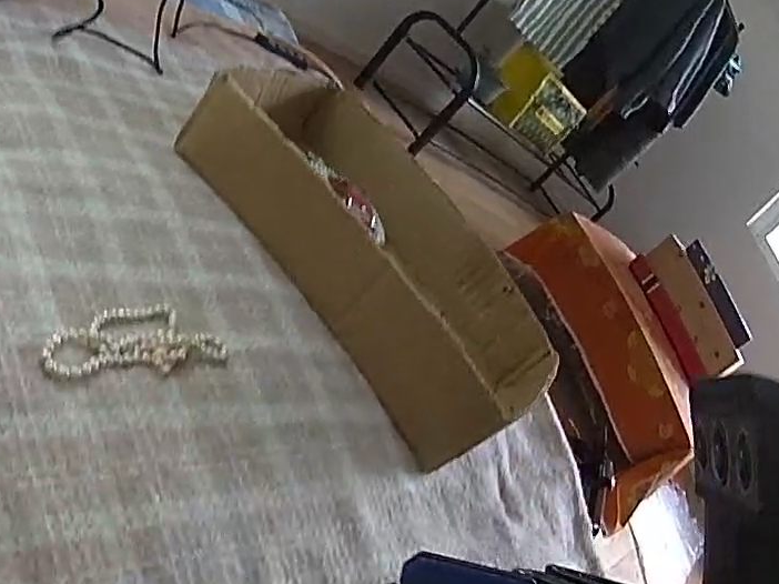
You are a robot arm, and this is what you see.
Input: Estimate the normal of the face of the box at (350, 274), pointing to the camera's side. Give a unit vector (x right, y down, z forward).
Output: x=-0.44, y=0.25, z=-0.86
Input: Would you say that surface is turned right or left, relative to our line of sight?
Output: Left.
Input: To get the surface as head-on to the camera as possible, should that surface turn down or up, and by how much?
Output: Turn it 16° up.
